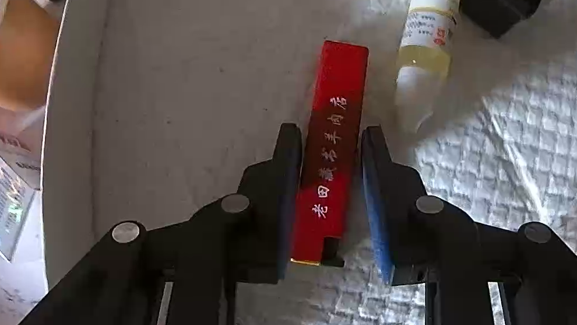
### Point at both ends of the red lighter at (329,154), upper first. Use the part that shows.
(344,42) and (314,264)

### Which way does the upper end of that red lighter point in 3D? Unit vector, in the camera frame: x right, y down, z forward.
(0.16, -0.98, 0.10)

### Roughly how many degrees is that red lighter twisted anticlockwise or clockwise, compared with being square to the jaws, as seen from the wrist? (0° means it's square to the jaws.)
Clockwise by 10 degrees

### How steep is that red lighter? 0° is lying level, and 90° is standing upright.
1 degree

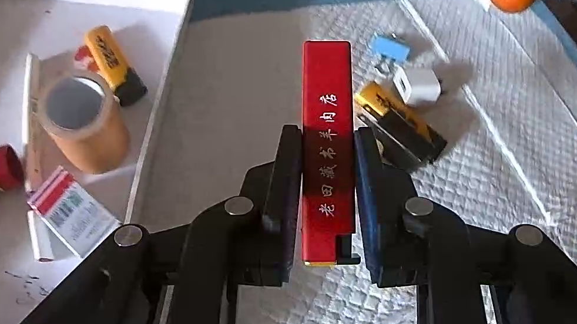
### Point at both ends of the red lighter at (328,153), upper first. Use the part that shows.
(325,40) and (331,265)

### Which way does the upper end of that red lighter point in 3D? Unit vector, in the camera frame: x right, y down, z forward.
(0.01, -0.98, 0.20)

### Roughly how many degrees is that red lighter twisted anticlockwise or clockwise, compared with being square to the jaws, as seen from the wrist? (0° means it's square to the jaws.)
Anticlockwise by 2 degrees

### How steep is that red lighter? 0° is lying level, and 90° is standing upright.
14 degrees

